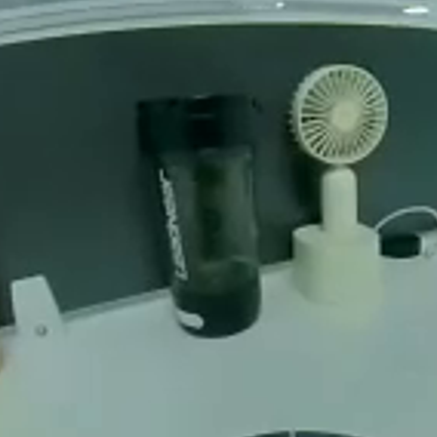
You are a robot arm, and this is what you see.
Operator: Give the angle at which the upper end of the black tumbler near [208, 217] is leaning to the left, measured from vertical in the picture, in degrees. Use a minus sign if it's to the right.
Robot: 8
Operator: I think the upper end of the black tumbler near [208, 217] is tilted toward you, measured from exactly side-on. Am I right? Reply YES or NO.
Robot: YES
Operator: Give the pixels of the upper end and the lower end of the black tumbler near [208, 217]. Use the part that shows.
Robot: [192, 94] and [225, 336]
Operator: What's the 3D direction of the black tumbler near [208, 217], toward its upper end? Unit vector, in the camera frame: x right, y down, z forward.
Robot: (-0.12, -0.95, -0.30)
